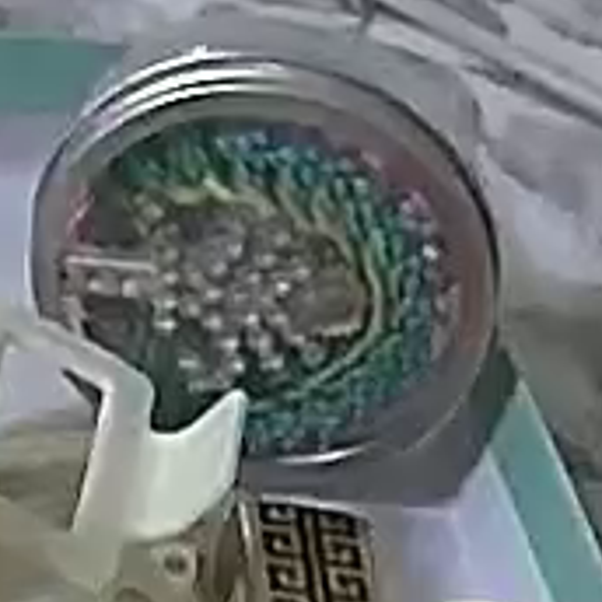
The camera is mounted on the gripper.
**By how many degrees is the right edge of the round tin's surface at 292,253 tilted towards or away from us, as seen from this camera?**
1° away from us.

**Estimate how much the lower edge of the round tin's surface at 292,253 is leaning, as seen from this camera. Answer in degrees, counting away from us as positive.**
22

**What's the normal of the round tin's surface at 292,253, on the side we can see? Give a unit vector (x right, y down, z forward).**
x=0.01, y=0.40, z=-0.92

